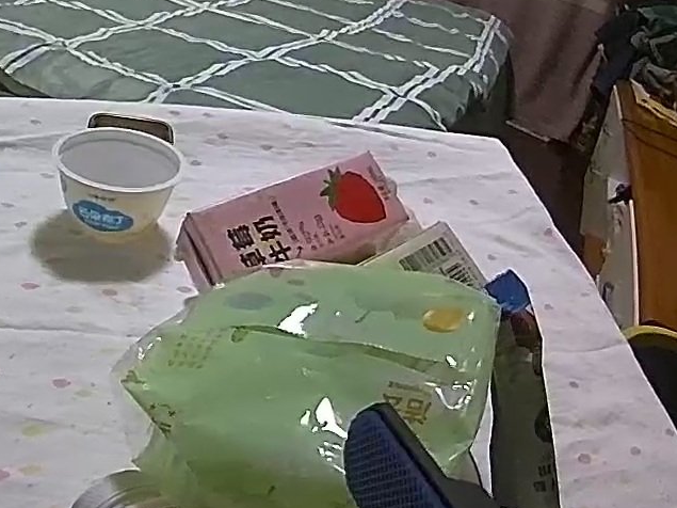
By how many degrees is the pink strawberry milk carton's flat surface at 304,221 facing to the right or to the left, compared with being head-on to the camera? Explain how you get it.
Normal (right, down, forward): (0.35, -0.43, -0.83)
Result: right by 20 degrees
